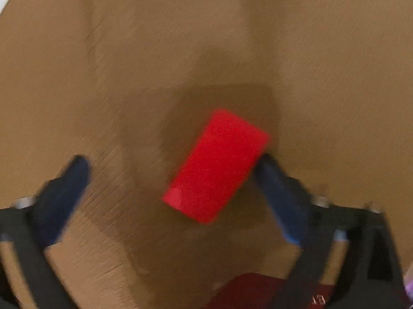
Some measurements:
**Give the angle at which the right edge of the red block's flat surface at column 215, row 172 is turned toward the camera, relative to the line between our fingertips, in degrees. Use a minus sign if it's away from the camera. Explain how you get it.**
Normal (right, down, forward): x=-0.21, y=0.12, z=-0.97
Line between the fingertips: x=0.99, y=-0.02, z=0.17
Result: 22

